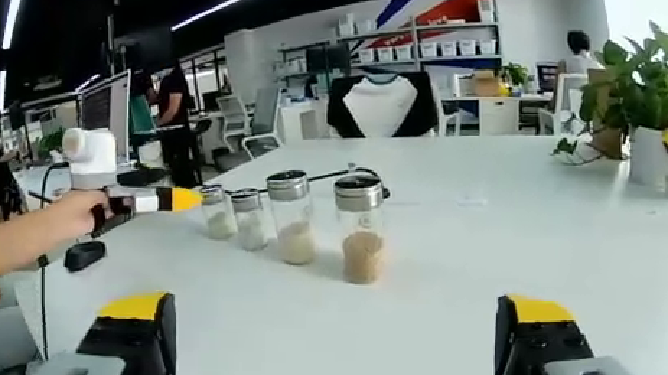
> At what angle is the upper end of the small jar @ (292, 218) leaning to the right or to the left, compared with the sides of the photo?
Left by 8 deg.
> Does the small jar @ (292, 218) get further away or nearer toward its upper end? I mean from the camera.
Nearer.
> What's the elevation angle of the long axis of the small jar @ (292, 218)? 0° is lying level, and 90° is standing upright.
87 deg.
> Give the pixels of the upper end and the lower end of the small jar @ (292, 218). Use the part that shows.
(286, 170) and (299, 265)
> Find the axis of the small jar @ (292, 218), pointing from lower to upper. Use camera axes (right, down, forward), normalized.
x=-0.08, y=-0.95, z=-0.31
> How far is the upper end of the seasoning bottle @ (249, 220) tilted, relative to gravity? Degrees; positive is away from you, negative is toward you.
2
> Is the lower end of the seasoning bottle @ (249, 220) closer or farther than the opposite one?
Farther.
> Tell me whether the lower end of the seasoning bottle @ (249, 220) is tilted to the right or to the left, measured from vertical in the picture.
Right.
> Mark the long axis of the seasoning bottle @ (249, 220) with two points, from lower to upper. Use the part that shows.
(254, 250) and (245, 189)
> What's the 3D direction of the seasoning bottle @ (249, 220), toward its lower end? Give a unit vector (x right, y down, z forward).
x=0.05, y=0.96, z=0.29
